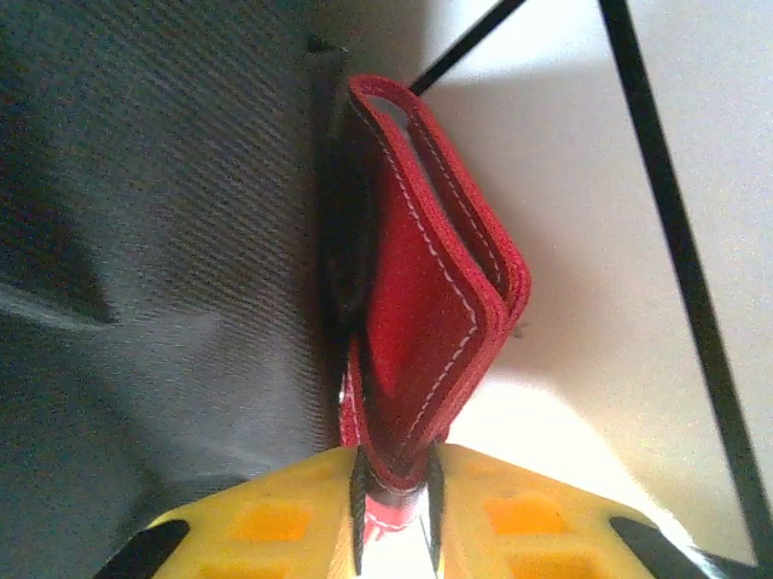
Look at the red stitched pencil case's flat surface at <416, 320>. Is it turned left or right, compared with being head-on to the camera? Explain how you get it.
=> Normal (right, down, forward): [-0.79, 0.05, -0.61]
Result: left
